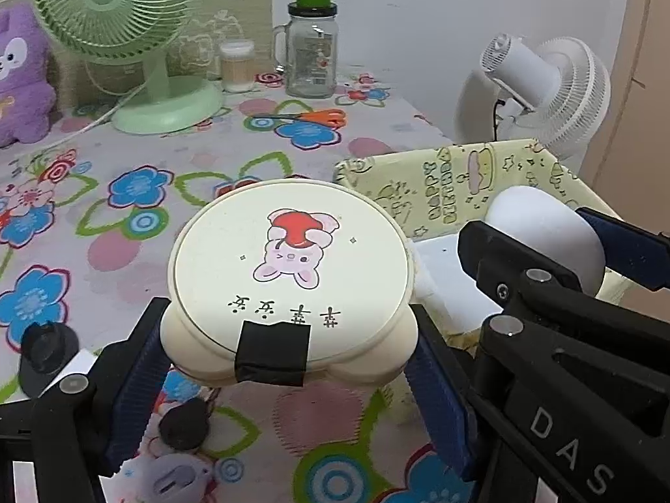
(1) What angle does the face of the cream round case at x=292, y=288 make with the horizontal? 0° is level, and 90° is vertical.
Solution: 4°.
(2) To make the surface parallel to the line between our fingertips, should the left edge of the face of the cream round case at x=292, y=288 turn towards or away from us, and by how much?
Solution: Turn it towards us by 2°.
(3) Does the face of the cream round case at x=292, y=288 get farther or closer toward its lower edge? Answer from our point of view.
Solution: Closer.
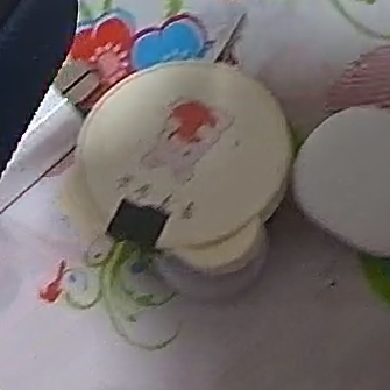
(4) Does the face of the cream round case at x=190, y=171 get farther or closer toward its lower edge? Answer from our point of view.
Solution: Closer.
